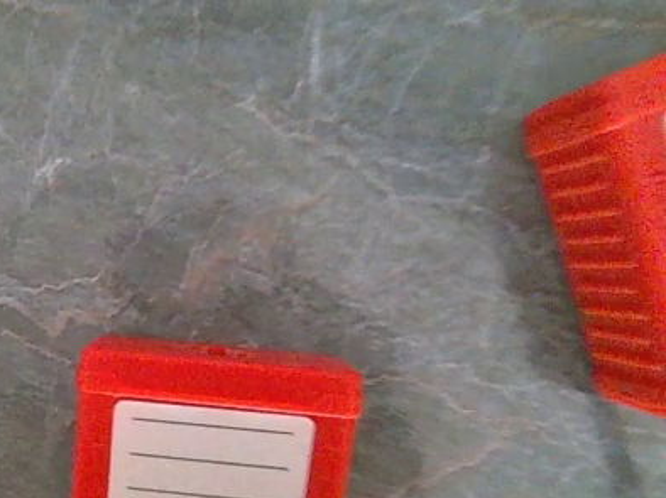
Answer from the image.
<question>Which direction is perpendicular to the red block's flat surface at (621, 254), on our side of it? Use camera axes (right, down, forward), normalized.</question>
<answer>[-0.90, 0.33, -0.28]</answer>
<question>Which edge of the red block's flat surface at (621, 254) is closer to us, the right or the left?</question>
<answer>the right edge</answer>
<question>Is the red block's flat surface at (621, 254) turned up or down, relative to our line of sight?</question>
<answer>down</answer>
